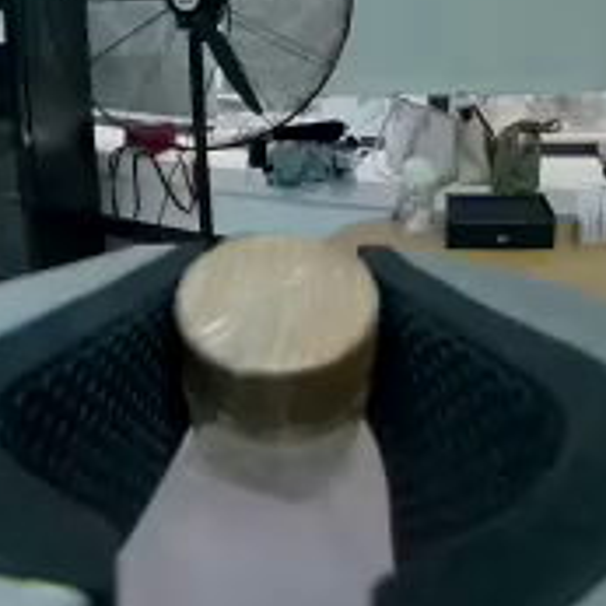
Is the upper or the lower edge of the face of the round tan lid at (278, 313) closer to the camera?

lower

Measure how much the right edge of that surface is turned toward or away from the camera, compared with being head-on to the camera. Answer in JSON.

{"direction": "toward", "degrees": 3}

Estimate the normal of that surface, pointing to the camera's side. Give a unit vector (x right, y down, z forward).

x=-0.01, y=-0.41, z=-0.91

